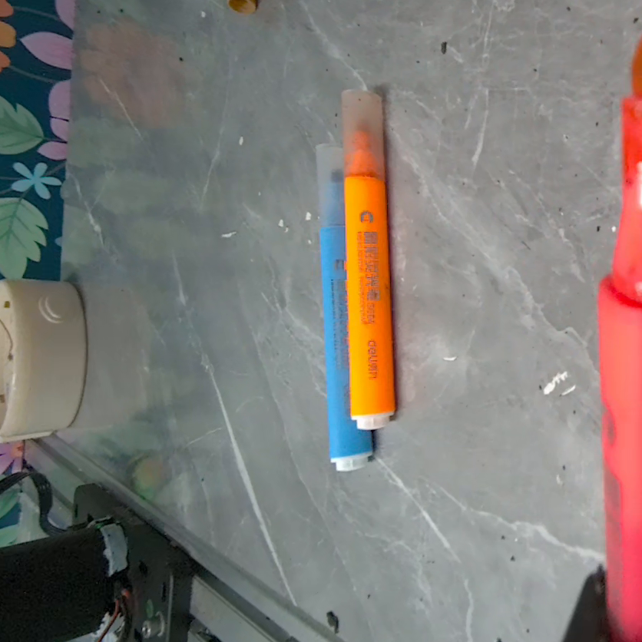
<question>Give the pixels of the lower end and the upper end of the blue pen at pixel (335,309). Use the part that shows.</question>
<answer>(340,472) and (330,144)</answer>
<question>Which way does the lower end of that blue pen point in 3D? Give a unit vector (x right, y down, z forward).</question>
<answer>(0.03, 0.99, -0.15)</answer>
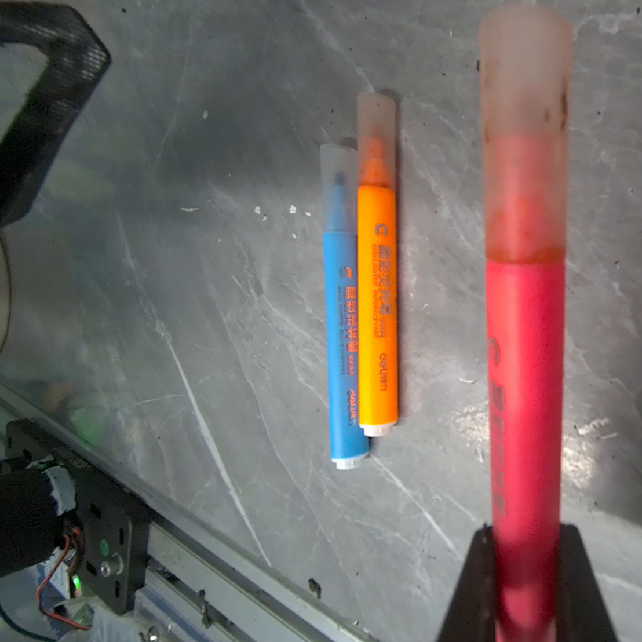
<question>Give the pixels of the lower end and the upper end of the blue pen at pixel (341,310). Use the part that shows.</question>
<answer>(344,470) and (339,145)</answer>
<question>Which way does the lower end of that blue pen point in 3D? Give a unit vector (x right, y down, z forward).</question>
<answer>(0.01, 1.00, -0.01)</answer>
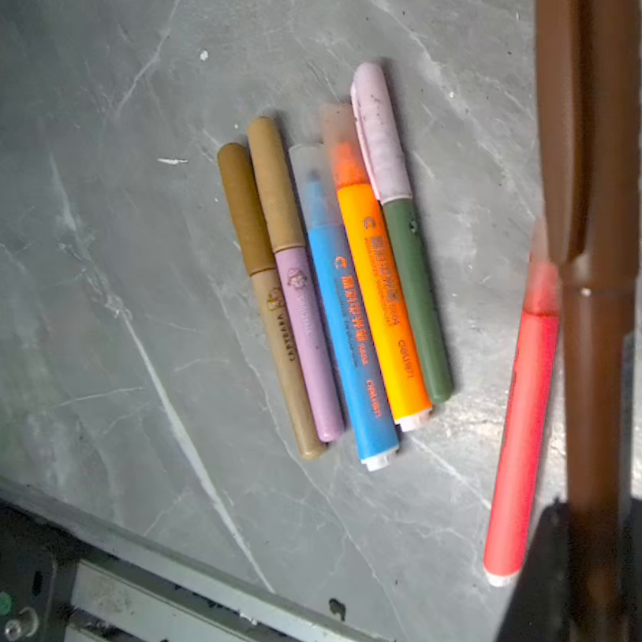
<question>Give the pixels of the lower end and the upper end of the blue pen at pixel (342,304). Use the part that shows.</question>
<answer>(382,467) and (304,143)</answer>
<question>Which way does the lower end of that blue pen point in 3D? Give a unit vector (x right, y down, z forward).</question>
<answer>(0.25, 0.96, -0.10)</answer>
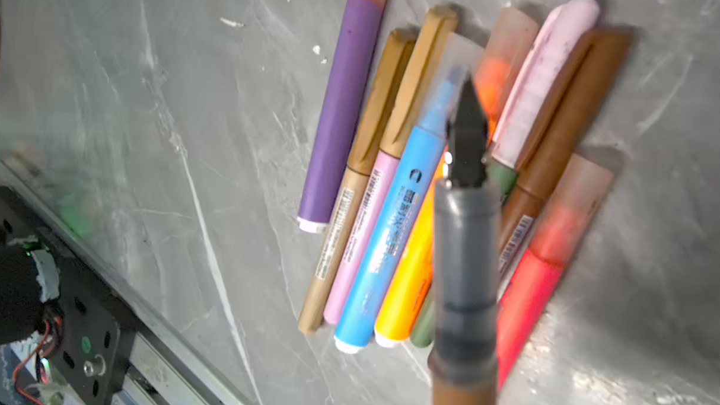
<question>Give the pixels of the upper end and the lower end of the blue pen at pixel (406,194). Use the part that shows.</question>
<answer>(467,39) and (345,352)</answer>
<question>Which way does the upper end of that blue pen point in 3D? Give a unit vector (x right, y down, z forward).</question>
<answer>(0.35, -0.90, -0.26)</answer>
